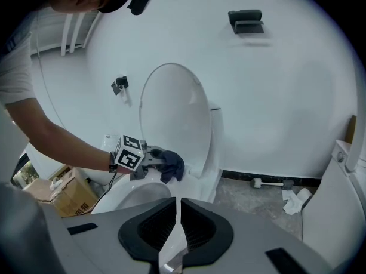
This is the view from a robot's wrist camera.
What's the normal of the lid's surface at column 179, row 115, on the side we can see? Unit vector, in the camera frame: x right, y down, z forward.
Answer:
[-0.50, 0.18, -0.85]
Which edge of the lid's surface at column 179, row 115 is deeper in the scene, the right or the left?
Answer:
Left
